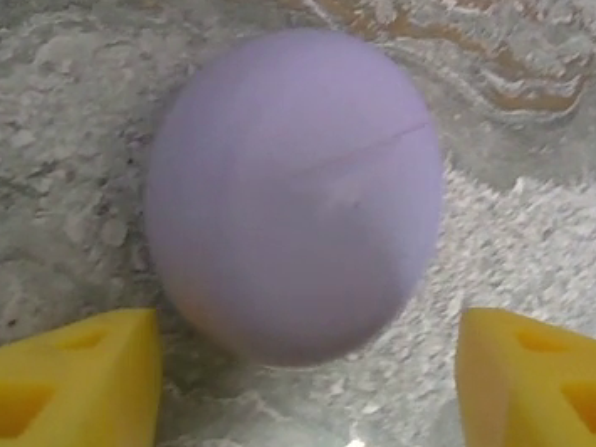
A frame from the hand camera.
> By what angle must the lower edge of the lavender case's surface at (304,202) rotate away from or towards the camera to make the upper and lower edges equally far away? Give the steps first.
Normal (right, down, forward): (0.47, 0.09, -0.88)
Result: Turn it towards the camera by 4°
